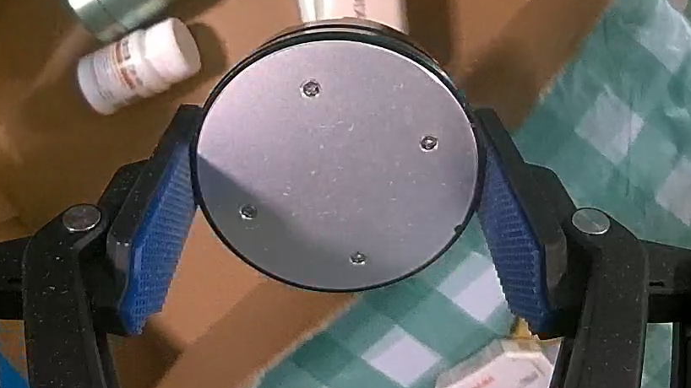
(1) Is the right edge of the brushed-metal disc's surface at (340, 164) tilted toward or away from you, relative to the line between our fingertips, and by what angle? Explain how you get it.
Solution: Normal (right, down, forward): (-0.02, 0.39, -0.92)
Line between the fingertips: (1.00, 0.00, 0.02)
Result: Toward by 2 deg.
